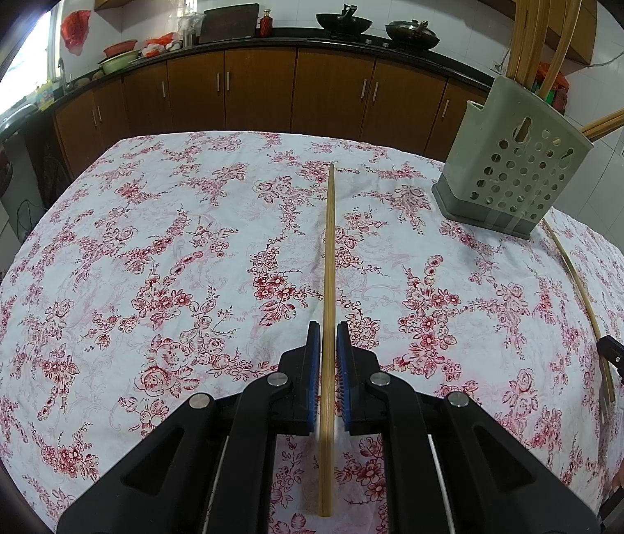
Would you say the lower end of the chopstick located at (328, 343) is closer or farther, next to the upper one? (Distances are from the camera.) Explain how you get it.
Ends: lower (325, 517); upper (331, 164)
Axis, upper to lower (right, down, forward): x=-0.06, y=0.79, z=-0.61
Result: closer
